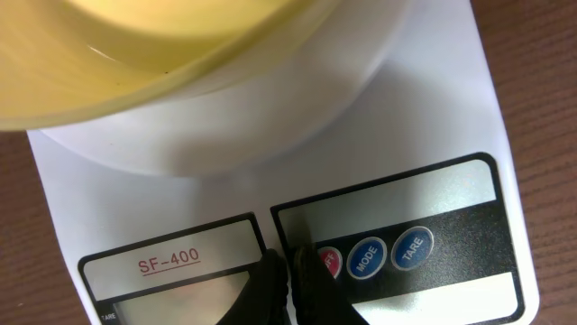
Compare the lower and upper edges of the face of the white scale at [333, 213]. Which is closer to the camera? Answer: Upper.
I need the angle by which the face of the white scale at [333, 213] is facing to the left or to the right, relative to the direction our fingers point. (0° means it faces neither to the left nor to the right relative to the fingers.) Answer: 6 degrees left.
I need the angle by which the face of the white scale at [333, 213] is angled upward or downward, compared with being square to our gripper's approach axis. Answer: 19 degrees up.
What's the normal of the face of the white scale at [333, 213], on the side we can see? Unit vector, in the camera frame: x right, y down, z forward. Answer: [-0.11, 0.13, -0.99]
